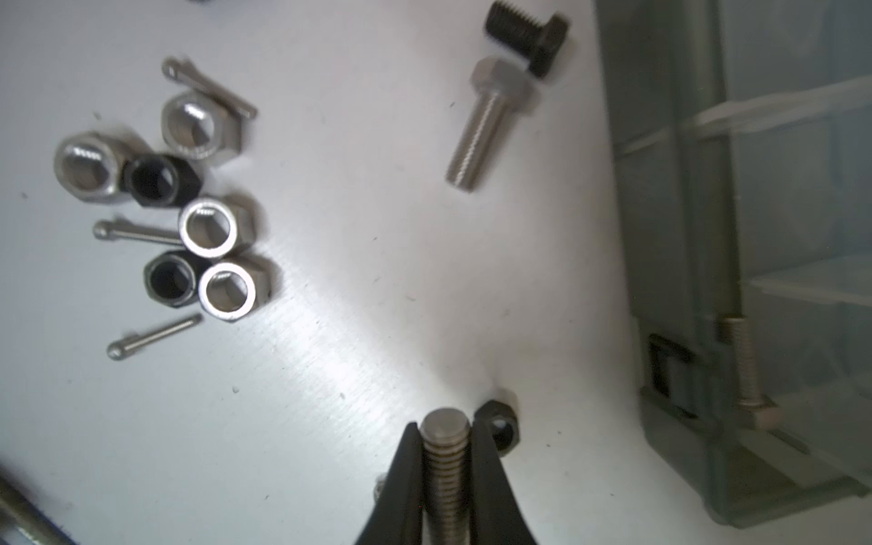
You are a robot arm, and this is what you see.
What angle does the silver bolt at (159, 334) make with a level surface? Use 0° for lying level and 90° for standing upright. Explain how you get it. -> Ends: left (107, 354); right (202, 317)
Axis, right to left (right, down, forward): (-0.93, 0.36, -0.11)
Up: (0.07, 0.12, -0.99)
Result: 5 deg.
